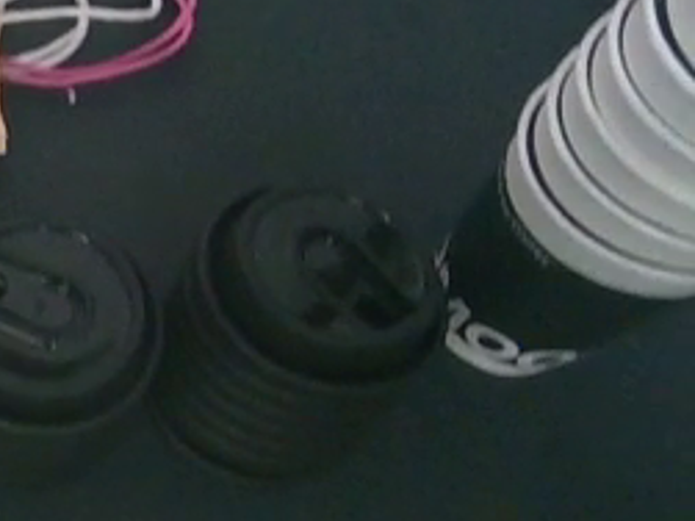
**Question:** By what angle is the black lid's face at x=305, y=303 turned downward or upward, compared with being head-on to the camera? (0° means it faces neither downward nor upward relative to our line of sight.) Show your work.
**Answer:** Normal (right, down, forward): (0.38, -0.56, -0.74)
Result: Up by 34 degrees.

